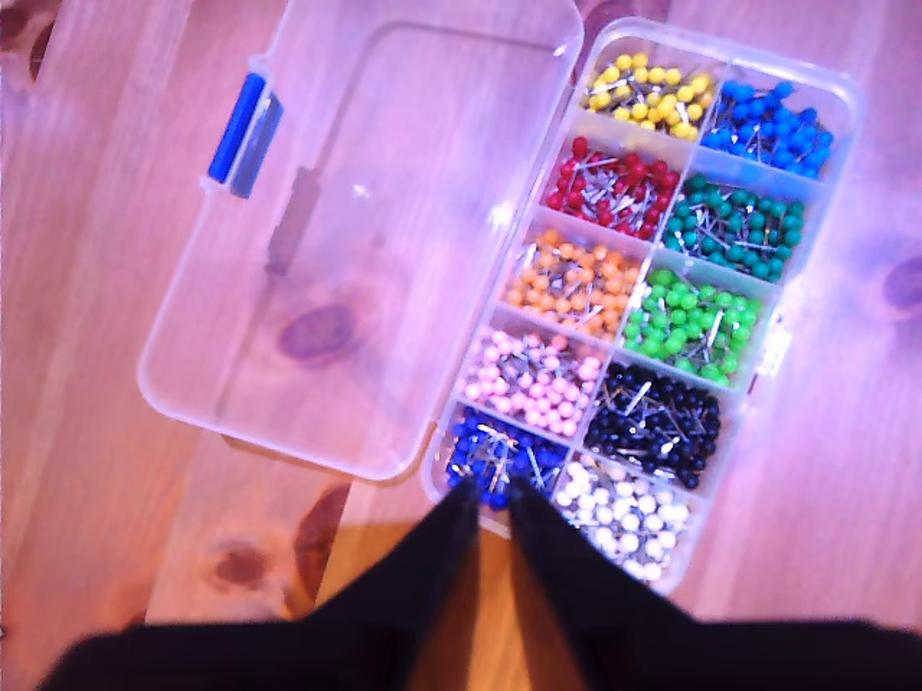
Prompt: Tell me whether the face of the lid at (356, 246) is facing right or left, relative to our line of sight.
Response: left

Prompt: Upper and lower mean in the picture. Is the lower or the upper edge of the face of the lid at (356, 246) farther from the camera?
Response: upper

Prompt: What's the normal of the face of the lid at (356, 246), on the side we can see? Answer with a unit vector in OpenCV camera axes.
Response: (-0.19, -0.10, -0.98)

